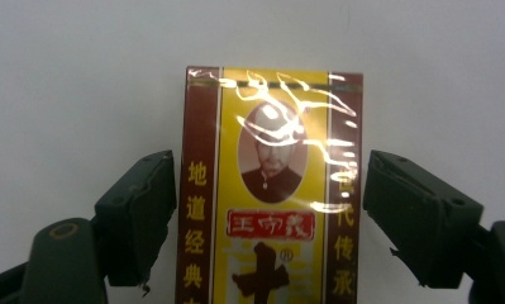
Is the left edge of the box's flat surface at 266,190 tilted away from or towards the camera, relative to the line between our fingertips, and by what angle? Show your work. Normal (right, down, forward): (0.01, -0.03, -1.00)
Line between the fingertips: (1.00, 0.01, 0.03)
Result: 1 deg away from the camera.
